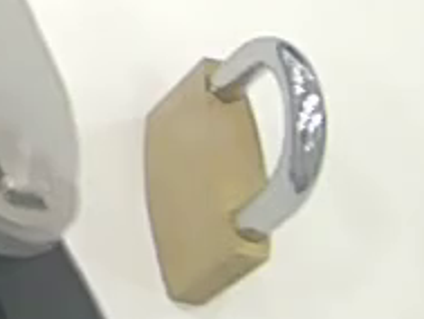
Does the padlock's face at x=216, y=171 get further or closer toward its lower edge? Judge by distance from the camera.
Closer.
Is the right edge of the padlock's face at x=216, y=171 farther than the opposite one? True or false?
False.
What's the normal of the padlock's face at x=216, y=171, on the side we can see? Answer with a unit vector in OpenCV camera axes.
[-0.87, -0.12, -0.47]
